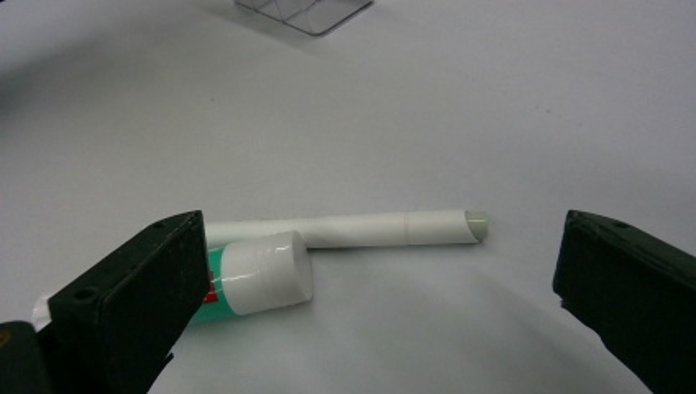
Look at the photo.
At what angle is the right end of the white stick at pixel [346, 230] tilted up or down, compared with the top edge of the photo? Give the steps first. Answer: Ends: right [487, 229]; left [206, 230]
Result: 0°
